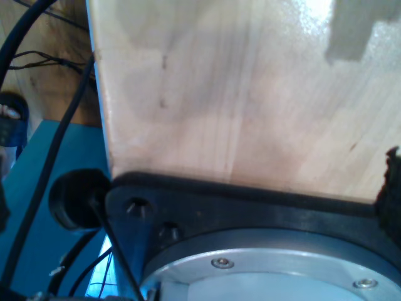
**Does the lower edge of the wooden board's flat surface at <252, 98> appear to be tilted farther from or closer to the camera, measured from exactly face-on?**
Farther from the camera.

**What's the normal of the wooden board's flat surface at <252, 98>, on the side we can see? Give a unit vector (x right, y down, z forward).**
[-0.12, 0.69, -0.71]

